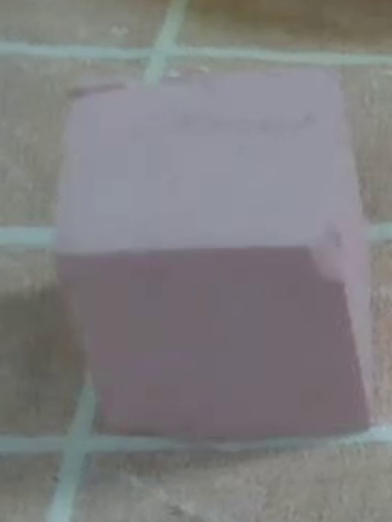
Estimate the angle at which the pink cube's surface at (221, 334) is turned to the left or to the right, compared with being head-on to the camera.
7° left.

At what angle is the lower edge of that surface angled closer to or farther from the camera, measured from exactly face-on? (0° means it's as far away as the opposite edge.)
45° farther.

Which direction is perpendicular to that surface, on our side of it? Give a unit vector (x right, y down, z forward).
[-0.10, 0.67, -0.73]

